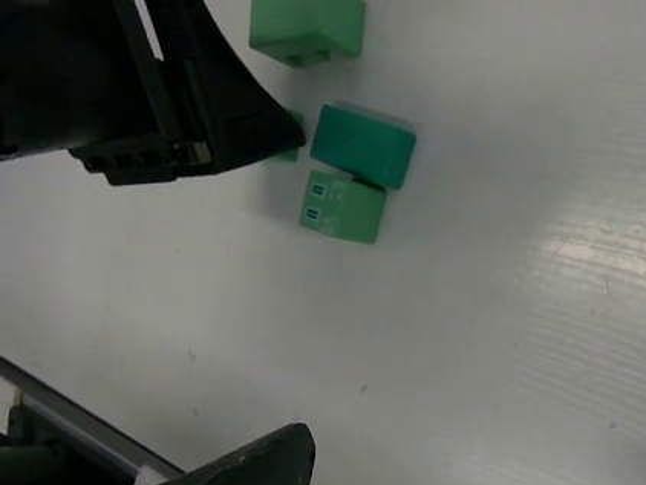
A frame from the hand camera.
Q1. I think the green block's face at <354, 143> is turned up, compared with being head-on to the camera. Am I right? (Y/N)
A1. Y

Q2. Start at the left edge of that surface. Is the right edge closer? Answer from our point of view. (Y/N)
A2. Y

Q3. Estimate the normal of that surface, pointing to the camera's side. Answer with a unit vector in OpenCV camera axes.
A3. [-0.72, -0.11, -0.68]

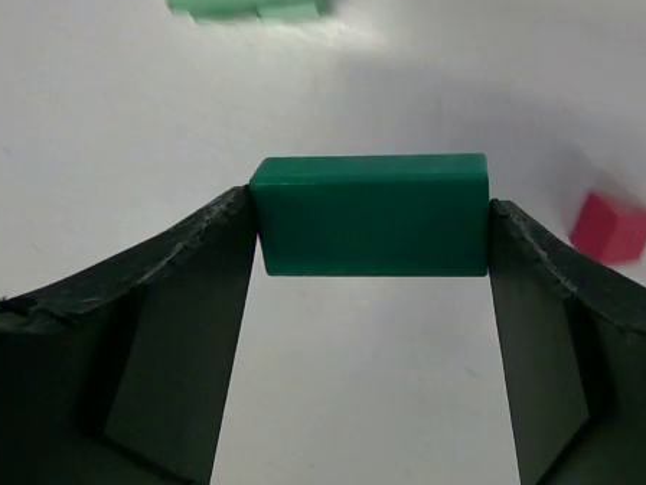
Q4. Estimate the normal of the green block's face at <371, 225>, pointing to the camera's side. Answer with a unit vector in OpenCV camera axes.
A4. [-0.16, 0.54, -0.83]

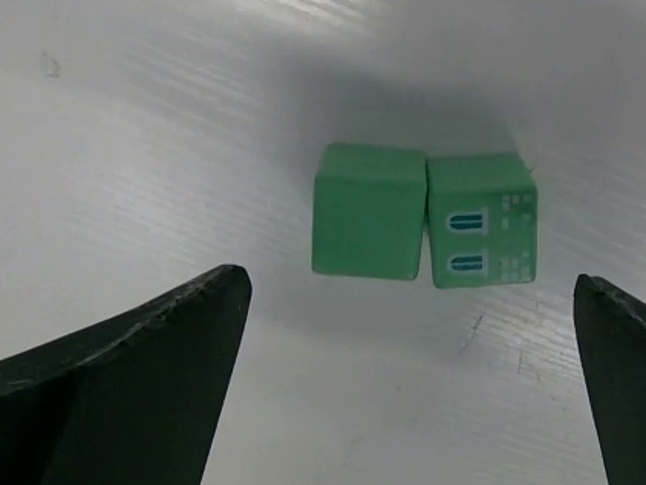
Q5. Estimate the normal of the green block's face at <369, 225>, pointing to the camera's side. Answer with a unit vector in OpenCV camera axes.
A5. [-0.11, 0.38, -0.92]

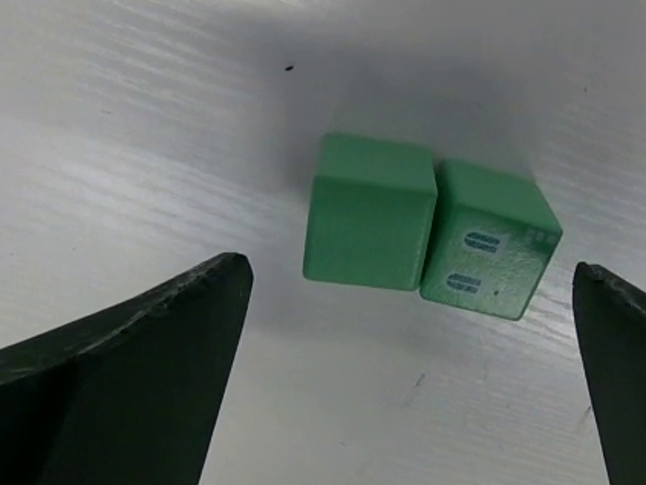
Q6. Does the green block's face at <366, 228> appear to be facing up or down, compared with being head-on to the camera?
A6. Down.

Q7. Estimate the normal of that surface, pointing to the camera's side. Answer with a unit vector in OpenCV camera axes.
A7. [-0.05, 0.48, -0.88]

